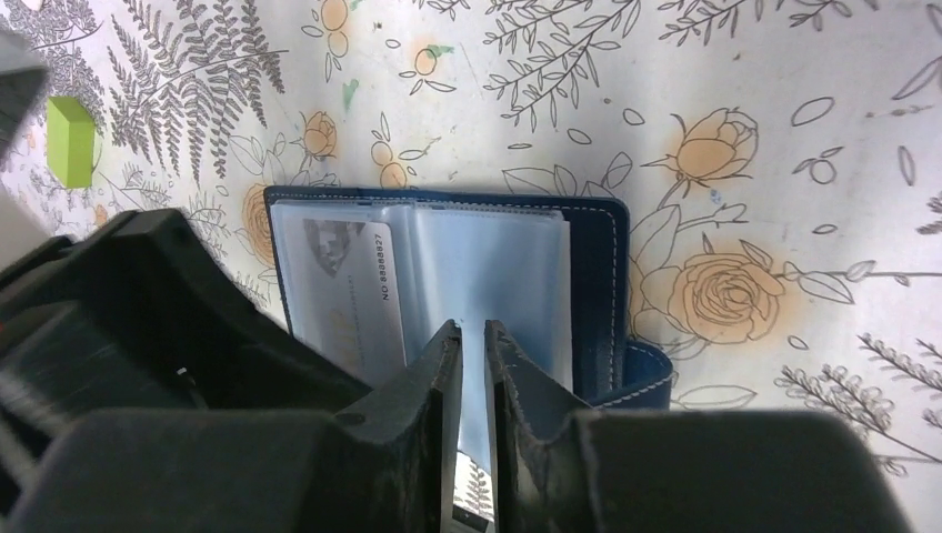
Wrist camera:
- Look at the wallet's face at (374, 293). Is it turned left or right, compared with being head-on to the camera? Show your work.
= Normal (right, down, forward): x=-0.50, y=0.27, z=-0.82
Result: left
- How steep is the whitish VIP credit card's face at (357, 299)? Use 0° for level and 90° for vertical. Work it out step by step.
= Normal (right, down, forward): x=-0.51, y=0.28, z=-0.81
Up: x=-0.52, y=0.27, z=-0.81
Result: 1 degree
